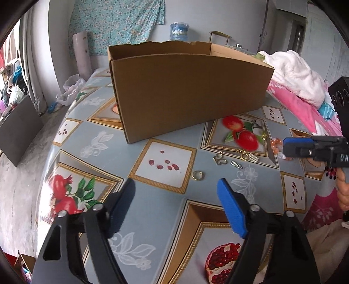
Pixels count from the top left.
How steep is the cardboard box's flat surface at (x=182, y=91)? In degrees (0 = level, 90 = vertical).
88 degrees

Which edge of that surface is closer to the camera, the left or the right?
the left edge

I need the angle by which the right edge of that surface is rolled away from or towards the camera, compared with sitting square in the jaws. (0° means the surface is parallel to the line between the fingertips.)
25 degrees away from the camera

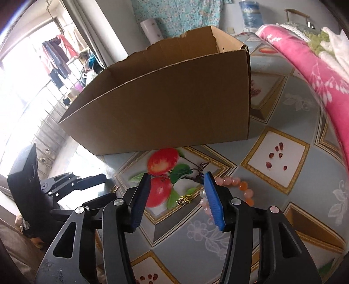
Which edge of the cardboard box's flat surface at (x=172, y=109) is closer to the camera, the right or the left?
the right edge

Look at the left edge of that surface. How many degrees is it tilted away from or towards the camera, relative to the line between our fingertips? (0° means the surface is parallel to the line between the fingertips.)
6 degrees away from the camera

